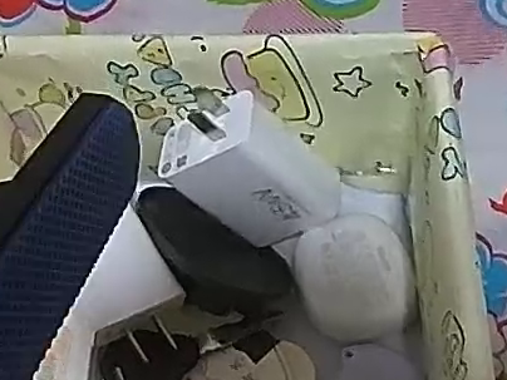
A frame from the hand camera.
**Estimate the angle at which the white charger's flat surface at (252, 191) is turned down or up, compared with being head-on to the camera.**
Down by 50 degrees.

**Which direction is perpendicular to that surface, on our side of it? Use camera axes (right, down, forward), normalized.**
x=-0.07, y=0.76, z=-0.64

